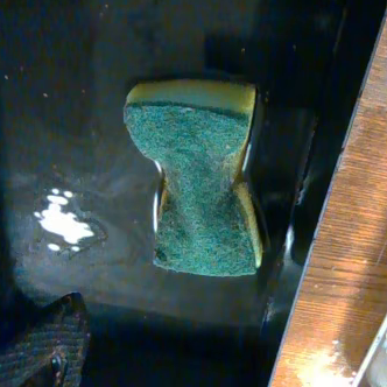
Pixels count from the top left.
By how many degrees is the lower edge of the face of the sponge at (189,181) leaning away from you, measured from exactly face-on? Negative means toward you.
30
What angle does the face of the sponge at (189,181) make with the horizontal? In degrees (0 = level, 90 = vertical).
2°
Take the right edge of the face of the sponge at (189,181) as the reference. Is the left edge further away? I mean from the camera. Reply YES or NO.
YES
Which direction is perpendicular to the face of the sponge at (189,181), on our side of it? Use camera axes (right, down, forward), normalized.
x=-0.24, y=0.51, z=-0.83
